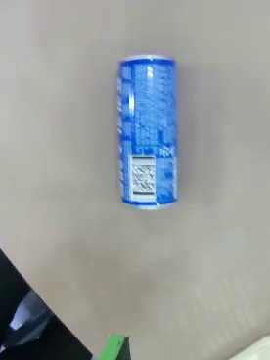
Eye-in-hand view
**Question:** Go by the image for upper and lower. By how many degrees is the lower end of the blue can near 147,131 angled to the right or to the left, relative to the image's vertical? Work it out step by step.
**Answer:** Ends: lower 148,207; upper 148,55
Result: 0 degrees

